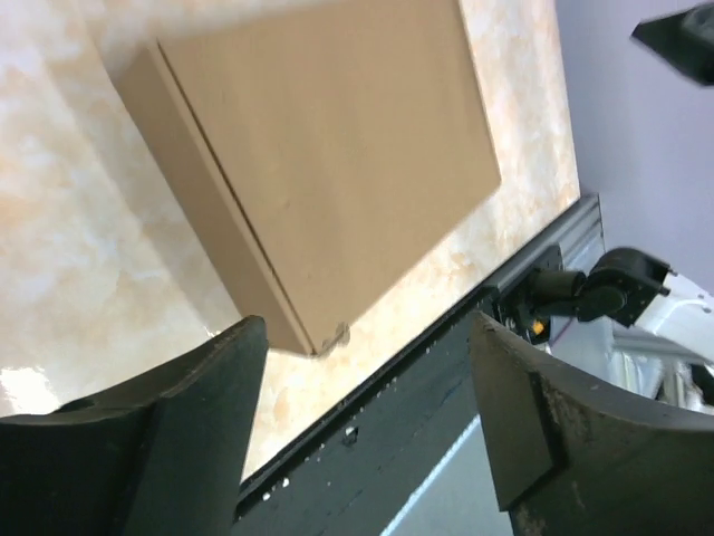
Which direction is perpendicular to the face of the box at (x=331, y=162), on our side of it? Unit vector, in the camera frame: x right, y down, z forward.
x=0.68, y=0.02, z=-0.73

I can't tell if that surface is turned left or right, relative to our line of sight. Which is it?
Right.

